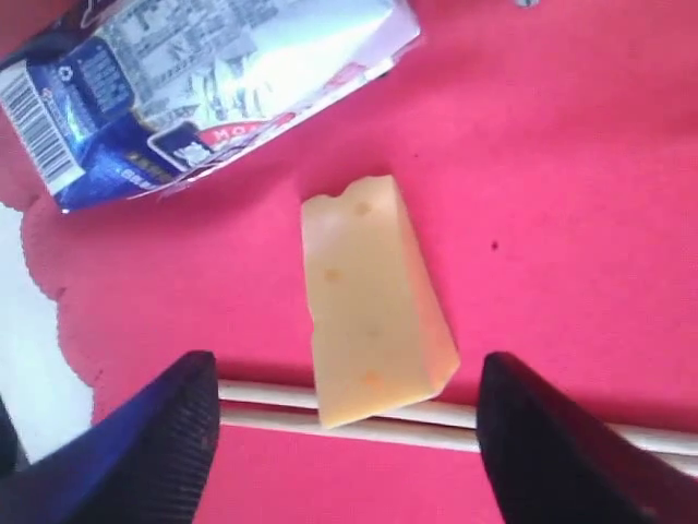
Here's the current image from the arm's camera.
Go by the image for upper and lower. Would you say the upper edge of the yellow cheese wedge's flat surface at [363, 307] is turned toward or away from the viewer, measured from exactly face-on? away from the viewer
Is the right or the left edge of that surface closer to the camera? the right edge
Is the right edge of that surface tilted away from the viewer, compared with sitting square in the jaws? no
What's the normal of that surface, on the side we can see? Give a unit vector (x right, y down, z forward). (-0.39, -0.35, -0.85)
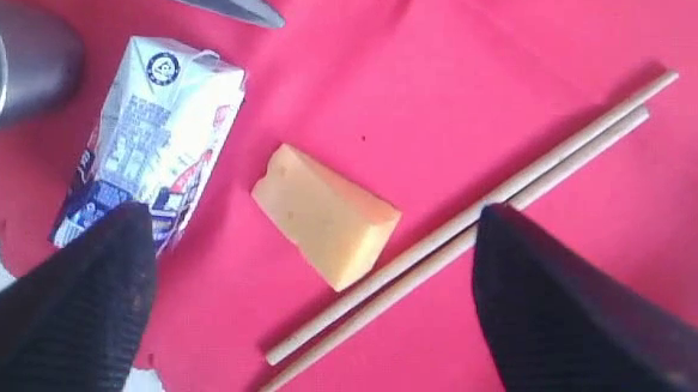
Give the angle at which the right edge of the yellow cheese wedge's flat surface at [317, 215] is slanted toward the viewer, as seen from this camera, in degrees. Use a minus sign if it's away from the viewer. 39
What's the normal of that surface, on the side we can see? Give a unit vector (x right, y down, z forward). (-0.58, -0.17, -0.80)
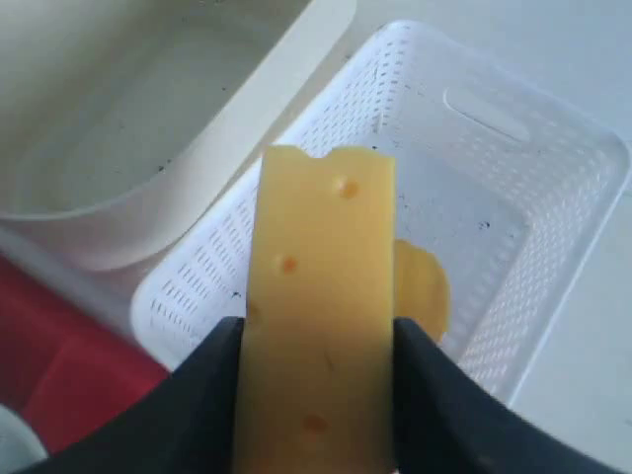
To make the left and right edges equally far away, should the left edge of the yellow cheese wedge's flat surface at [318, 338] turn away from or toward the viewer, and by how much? 0°
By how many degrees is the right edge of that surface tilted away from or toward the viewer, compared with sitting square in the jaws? toward the viewer by 2°
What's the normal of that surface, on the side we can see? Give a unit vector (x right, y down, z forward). (-0.01, -0.30, -0.96)
